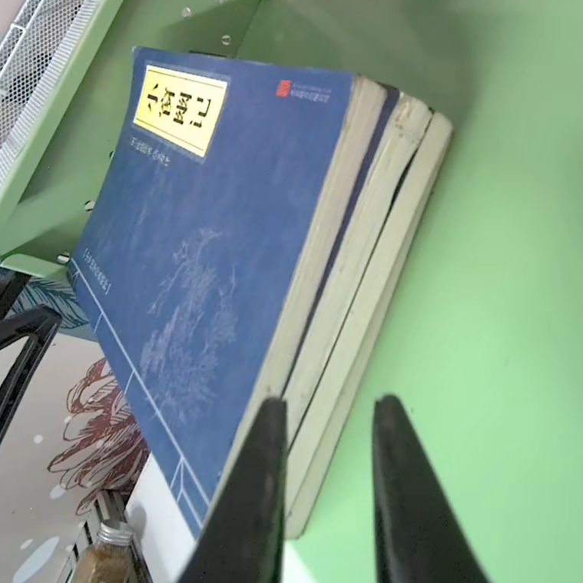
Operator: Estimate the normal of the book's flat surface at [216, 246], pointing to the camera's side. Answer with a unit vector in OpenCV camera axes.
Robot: x=-0.77, y=-0.15, z=-0.63
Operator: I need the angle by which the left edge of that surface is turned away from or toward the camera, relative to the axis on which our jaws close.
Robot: 47 degrees away from the camera
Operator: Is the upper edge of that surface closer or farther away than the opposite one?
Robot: Farther away
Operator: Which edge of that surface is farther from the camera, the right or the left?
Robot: The left edge
